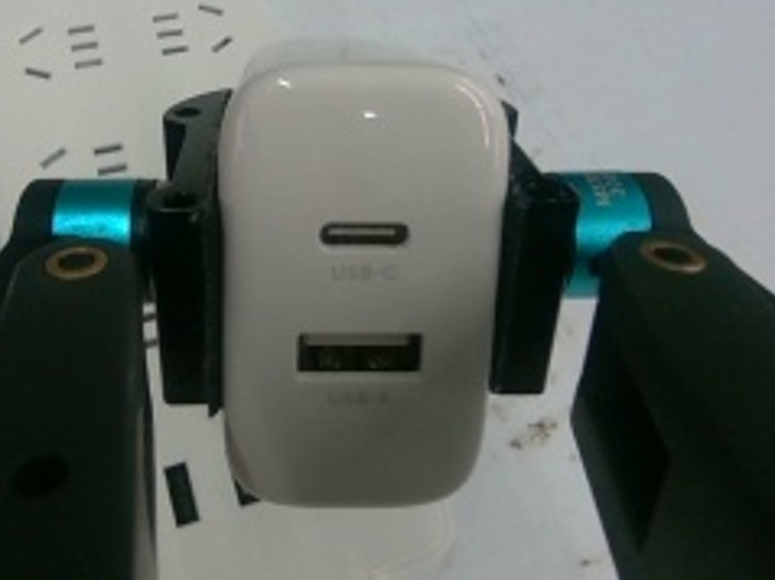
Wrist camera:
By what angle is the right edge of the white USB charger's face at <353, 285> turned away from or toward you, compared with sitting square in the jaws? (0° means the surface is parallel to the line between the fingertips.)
1° toward.

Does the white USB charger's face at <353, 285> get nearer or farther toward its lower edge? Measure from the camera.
Farther.

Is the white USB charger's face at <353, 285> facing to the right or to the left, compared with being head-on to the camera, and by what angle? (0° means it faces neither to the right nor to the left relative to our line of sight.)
6° right.

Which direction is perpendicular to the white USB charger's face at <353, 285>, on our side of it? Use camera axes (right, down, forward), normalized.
[0.14, 0.33, -0.93]

